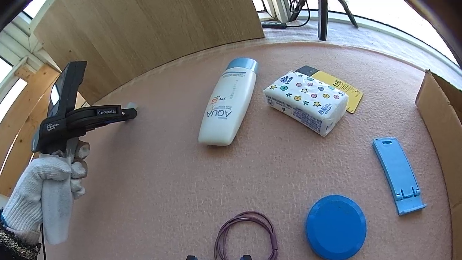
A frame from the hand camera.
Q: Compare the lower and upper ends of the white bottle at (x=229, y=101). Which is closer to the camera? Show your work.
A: Ends: upper (x=247, y=57); lower (x=212, y=147)
Axis, lower to upper (right, down, forward): (0.27, -0.82, 0.50)
Result: the lower end
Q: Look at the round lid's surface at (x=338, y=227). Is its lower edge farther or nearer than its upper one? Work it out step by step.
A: Normal (right, down, forward): (-0.31, -0.61, -0.73)
Result: nearer
